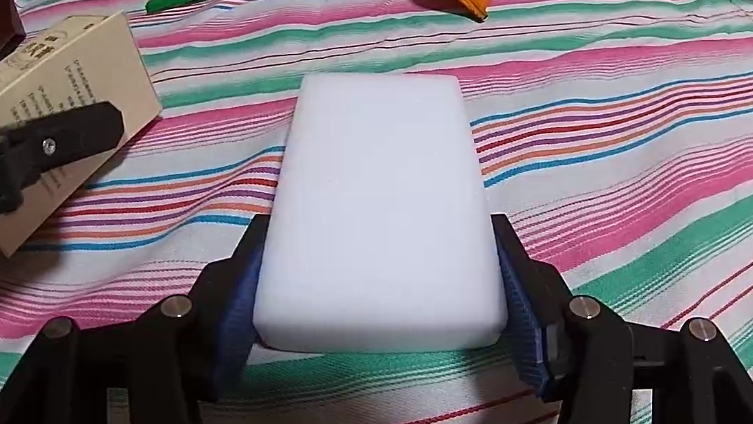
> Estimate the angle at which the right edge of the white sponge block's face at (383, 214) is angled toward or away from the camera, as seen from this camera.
away by 2°
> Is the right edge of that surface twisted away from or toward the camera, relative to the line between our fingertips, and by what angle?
away by 1°
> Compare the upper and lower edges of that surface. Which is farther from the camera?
upper
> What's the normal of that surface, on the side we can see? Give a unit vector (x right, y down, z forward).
(0.02, -0.59, -0.81)
